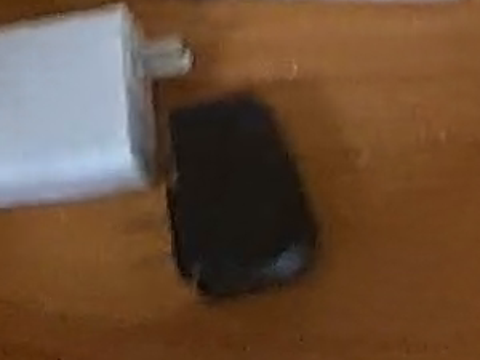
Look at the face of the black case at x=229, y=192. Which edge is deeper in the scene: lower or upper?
the upper edge
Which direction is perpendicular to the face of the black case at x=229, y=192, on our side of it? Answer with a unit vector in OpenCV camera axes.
x=-0.08, y=-0.33, z=-0.94
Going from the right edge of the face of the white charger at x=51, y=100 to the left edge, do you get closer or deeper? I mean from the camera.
deeper
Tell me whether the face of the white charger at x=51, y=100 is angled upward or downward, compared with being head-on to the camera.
upward
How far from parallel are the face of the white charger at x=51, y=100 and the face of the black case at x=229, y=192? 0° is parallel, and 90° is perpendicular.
8°
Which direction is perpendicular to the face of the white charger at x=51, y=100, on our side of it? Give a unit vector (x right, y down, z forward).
x=-0.19, y=-0.26, z=-0.95
